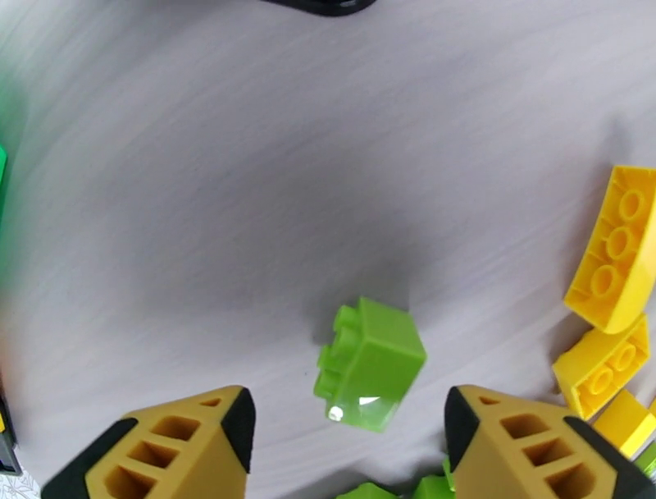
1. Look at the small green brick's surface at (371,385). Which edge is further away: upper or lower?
lower
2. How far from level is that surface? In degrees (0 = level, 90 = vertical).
1°
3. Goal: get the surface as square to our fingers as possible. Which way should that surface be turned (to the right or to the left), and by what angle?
turn it 1° right
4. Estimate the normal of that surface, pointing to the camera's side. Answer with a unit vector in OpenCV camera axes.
x=-0.02, y=0.20, z=-0.98
